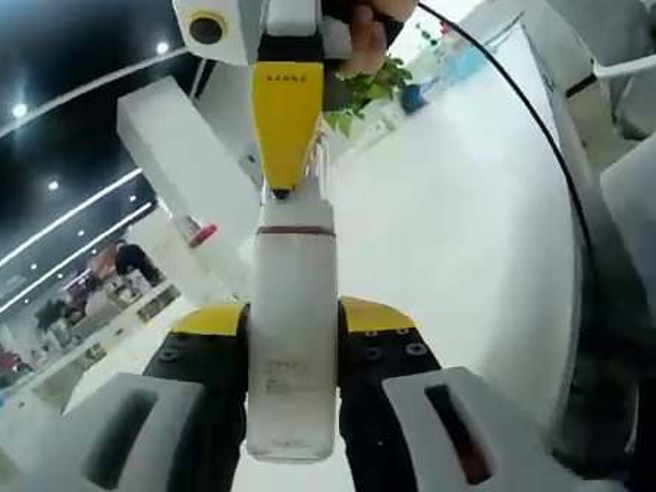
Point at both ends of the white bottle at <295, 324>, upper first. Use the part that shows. <296, 179> and <292, 463>
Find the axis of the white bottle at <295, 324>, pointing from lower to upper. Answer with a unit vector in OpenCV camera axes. x=-0.03, y=-0.98, z=0.19
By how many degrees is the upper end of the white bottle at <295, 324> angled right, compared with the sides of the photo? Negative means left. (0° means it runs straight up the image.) 1
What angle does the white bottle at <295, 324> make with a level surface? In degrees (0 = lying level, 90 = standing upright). 44 deg.
